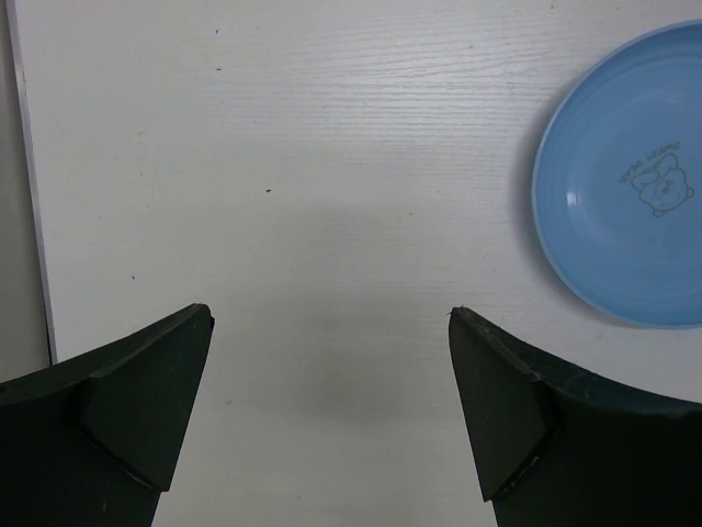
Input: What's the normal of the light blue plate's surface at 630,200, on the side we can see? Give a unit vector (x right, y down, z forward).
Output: (-0.05, 0.15, -0.99)
